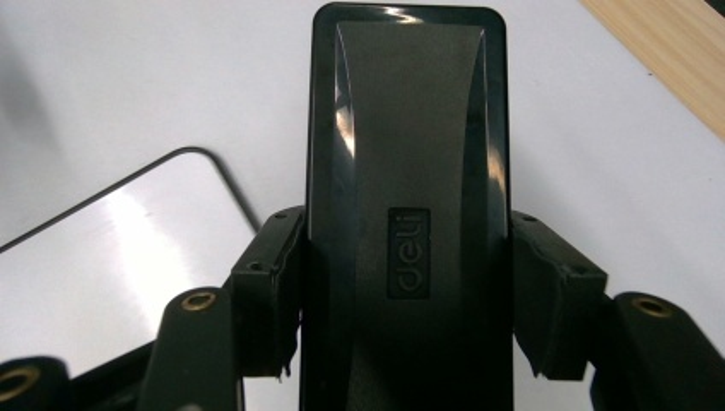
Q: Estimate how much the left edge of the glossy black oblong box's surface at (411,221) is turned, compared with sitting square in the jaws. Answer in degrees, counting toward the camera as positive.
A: 0
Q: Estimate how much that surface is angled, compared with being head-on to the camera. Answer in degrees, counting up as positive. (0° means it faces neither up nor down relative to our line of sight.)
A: 3
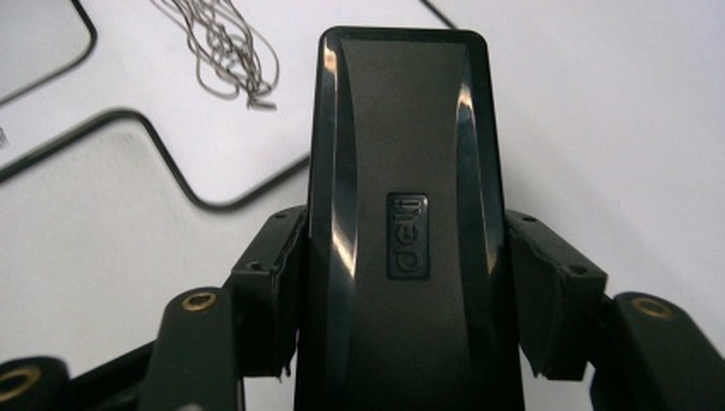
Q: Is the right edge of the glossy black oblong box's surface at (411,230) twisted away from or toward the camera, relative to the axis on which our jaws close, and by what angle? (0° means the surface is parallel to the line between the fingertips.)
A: toward by 1°
